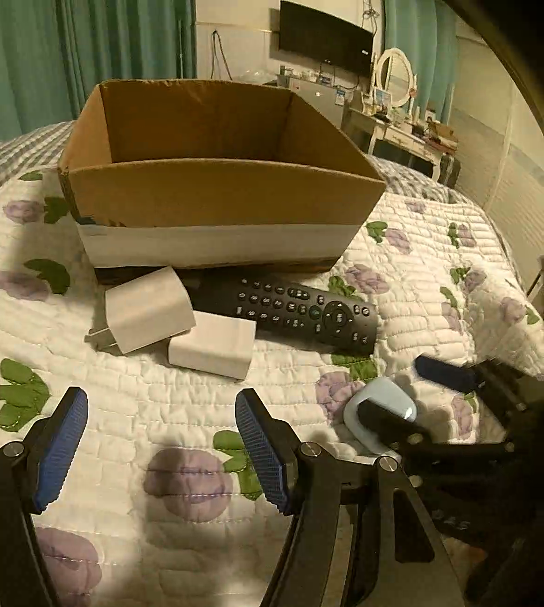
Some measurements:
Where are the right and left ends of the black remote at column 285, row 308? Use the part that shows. column 376, row 337 and column 191, row 282
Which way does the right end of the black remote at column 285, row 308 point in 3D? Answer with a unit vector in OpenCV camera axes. [0.95, 0.27, 0.16]
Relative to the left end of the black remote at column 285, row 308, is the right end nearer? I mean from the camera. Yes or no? No.
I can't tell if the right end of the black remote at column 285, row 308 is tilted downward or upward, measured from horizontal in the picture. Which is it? Downward.
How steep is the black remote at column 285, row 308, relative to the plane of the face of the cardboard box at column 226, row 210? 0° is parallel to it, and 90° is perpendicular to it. 24°.
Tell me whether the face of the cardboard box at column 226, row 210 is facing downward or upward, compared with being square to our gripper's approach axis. Downward.
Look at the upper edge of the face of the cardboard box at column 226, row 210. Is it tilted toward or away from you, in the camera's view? Toward me.
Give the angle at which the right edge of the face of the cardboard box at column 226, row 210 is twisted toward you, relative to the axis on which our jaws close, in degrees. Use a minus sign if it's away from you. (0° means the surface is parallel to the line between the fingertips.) -5
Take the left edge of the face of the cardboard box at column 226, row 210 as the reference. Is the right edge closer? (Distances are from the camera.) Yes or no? No.
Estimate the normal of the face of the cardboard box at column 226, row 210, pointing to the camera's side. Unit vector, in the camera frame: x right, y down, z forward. [0.28, 0.83, -0.48]
